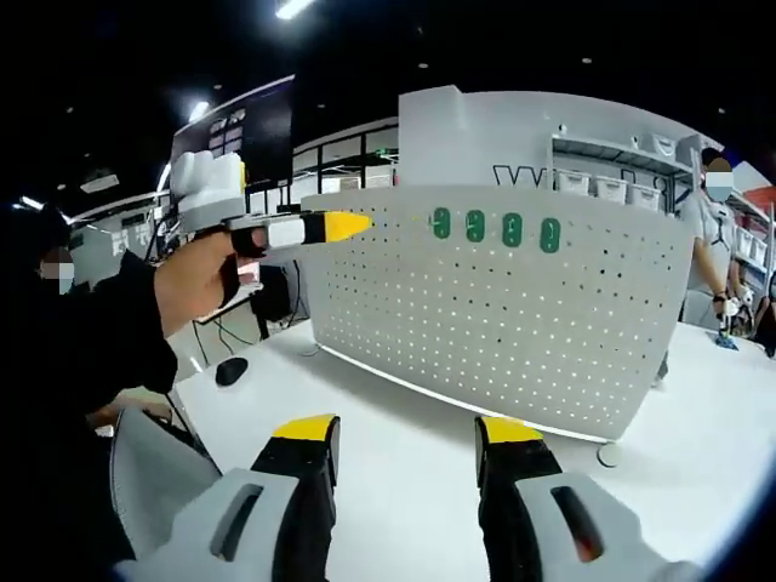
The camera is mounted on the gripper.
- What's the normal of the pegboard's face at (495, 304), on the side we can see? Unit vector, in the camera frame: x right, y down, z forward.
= [-0.59, 0.27, -0.76]
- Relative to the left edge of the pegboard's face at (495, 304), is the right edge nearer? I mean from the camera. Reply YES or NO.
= YES
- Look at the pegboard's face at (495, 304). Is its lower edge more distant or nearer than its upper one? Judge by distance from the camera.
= More distant.
